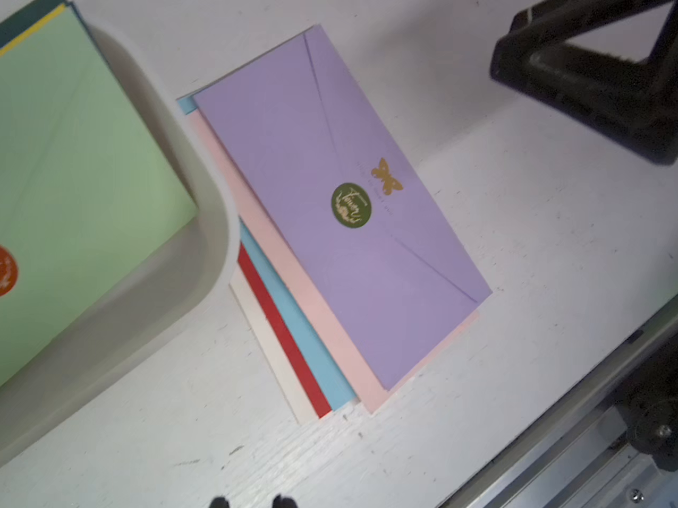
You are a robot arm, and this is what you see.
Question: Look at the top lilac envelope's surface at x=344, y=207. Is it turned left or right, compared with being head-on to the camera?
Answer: right

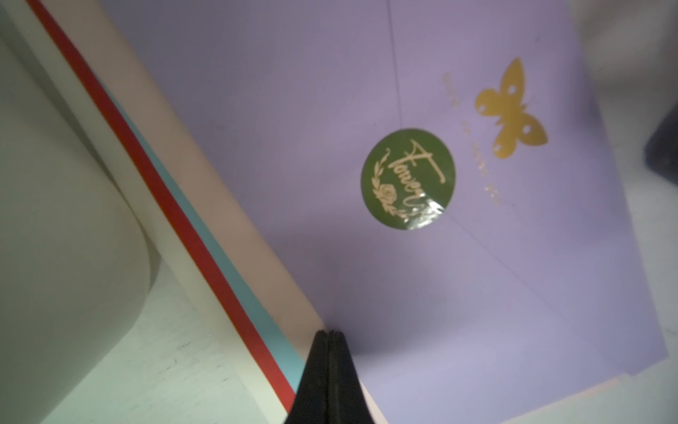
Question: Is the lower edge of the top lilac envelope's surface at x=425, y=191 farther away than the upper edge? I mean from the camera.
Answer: yes

